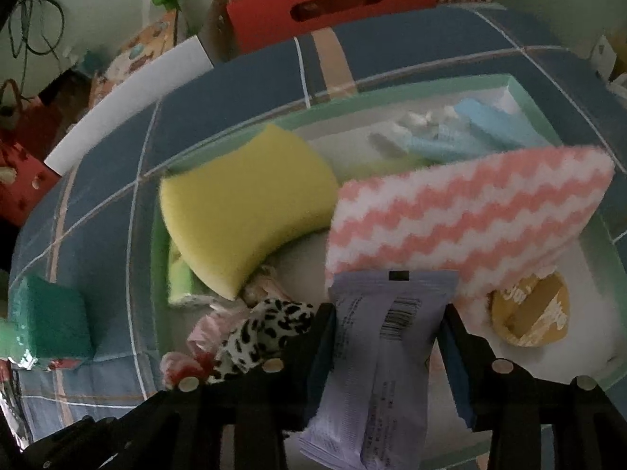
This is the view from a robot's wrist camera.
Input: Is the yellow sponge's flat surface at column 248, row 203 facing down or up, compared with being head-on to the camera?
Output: up
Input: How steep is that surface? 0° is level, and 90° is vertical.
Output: 25 degrees
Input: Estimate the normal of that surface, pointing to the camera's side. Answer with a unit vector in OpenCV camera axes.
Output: x=0.15, y=-0.42, z=-0.89
